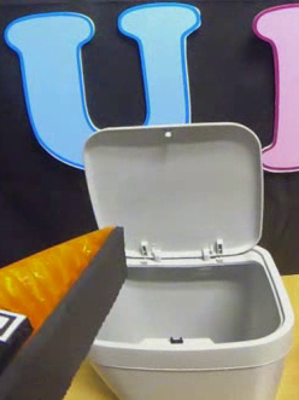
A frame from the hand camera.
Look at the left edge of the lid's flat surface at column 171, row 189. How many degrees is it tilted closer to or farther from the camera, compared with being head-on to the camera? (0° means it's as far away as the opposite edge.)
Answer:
2 deg farther
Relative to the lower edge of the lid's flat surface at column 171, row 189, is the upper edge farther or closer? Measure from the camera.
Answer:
Closer
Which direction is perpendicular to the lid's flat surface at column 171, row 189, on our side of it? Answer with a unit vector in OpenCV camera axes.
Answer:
x=-0.09, y=0.54, z=-0.84
